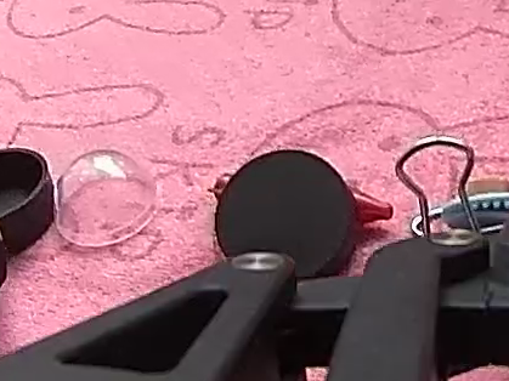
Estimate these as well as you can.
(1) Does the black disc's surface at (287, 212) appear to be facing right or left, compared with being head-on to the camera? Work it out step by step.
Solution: Normal (right, down, forward): (-0.36, -0.41, -0.84)
Result: left
